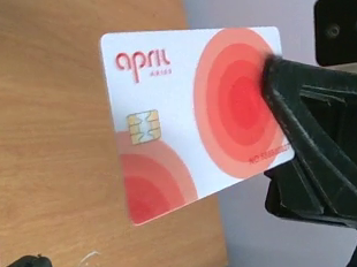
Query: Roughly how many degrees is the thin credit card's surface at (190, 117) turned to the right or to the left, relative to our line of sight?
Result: 46° to the right.
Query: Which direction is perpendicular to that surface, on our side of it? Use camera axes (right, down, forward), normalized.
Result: [0.70, 0.00, -0.71]
